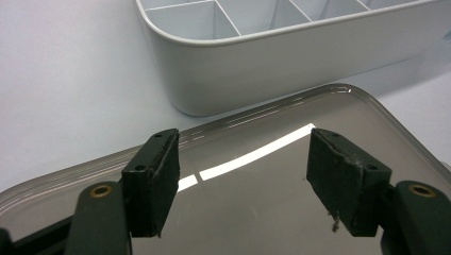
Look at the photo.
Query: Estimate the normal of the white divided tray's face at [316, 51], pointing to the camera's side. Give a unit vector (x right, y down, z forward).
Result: [0.37, 0.84, -0.39]
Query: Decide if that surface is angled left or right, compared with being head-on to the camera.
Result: Right.
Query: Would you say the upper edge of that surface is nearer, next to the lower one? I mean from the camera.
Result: Yes.
